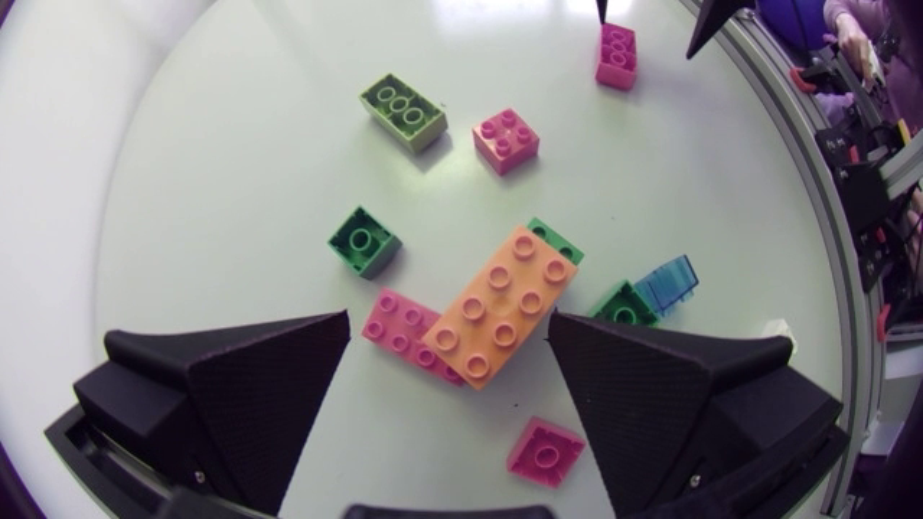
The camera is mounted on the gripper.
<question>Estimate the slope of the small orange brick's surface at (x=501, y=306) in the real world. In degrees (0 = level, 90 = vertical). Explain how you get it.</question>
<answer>Normal (right, down, forward): x=-0.07, y=-0.19, z=-0.98
Up: x=-0.10, y=-0.22, z=-0.97
Result: 3°</answer>
